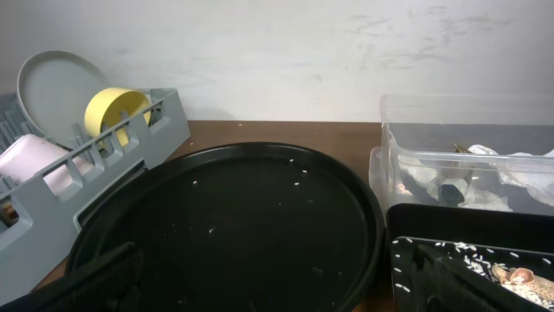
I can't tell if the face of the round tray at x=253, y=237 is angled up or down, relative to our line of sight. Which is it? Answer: up
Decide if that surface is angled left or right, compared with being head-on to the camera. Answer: left
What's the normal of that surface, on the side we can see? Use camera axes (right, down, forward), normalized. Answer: (-0.09, -0.86, -0.50)
